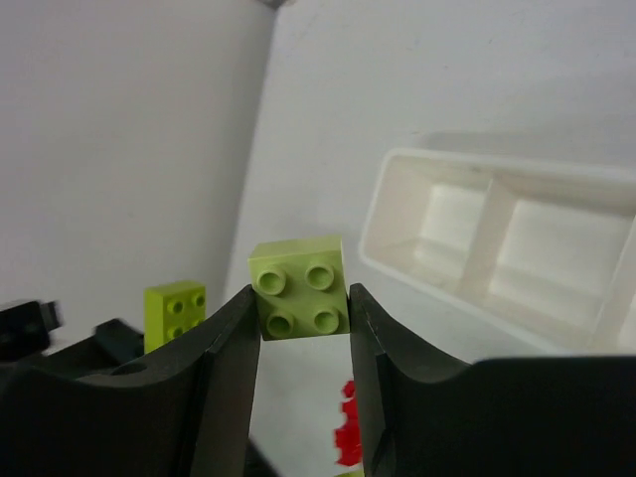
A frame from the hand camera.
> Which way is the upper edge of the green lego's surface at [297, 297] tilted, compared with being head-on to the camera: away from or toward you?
toward
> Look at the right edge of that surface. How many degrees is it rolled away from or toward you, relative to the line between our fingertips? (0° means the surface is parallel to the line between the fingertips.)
toward by 1 degree
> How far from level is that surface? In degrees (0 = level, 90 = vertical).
57 degrees
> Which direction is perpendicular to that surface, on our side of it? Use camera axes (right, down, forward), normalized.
[-0.02, 0.19, -0.98]
